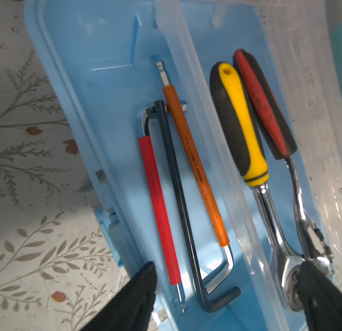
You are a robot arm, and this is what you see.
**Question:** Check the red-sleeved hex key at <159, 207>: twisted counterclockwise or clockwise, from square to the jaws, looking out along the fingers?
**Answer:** CCW.

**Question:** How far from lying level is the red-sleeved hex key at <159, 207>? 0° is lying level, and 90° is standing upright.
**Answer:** 3 deg.

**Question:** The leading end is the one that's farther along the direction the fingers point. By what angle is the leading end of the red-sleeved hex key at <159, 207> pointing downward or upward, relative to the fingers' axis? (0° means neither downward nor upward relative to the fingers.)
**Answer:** 69 deg up.

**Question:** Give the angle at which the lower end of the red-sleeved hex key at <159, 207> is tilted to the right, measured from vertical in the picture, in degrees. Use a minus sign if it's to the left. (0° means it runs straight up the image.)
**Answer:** 13

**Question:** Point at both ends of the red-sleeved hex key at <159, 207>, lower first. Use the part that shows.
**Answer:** <182, 311> and <138, 113>

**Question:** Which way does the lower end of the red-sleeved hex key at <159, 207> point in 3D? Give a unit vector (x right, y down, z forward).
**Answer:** (0.21, 0.98, 0.03)

